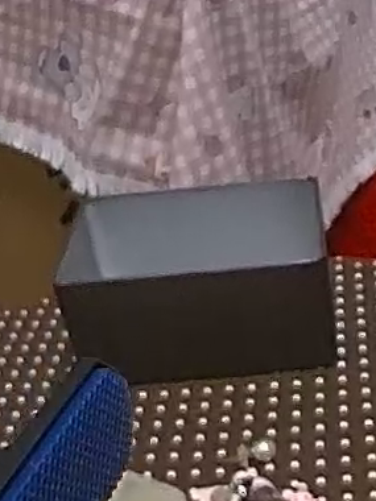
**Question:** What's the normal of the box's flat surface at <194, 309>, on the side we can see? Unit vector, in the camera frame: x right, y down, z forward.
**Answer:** [-0.08, 0.52, -0.85]

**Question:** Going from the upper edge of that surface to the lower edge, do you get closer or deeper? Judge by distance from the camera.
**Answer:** deeper

